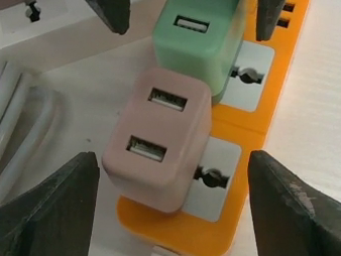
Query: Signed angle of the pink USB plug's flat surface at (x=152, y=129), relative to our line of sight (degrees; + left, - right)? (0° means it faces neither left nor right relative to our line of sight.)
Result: 7
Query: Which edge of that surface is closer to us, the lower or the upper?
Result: Lower.
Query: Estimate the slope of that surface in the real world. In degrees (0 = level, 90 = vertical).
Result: 3 degrees.
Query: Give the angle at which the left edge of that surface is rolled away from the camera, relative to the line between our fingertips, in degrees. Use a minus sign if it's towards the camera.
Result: 4
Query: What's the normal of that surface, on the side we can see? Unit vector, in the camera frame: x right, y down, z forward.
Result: (-0.08, -0.33, -0.94)
